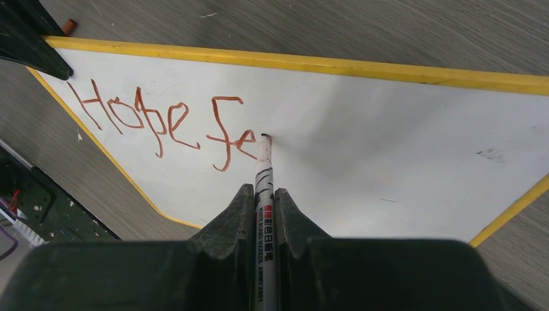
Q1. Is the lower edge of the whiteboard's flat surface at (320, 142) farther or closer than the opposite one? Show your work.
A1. Normal (right, down, forward): [-0.31, 0.75, -0.58]
Result: farther

